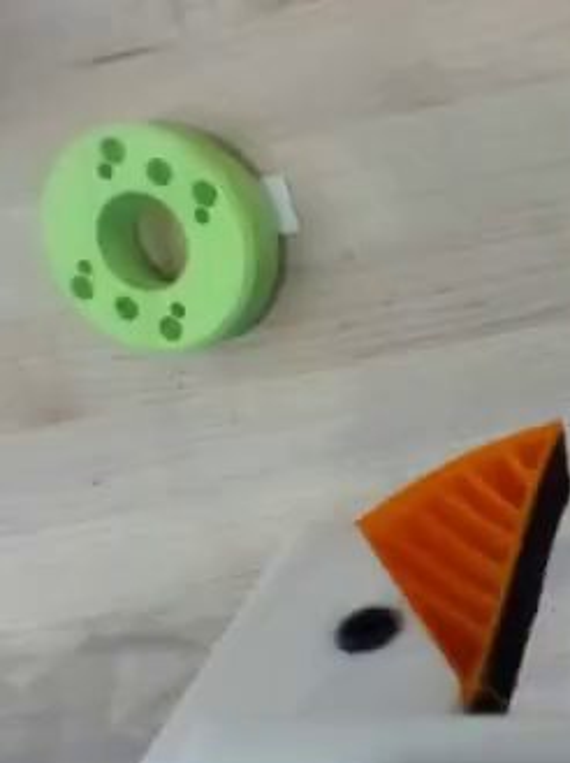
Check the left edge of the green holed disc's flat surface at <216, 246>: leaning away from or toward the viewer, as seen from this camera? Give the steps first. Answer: Normal (right, down, forward): [-0.56, 0.22, -0.80]
Result: Away.
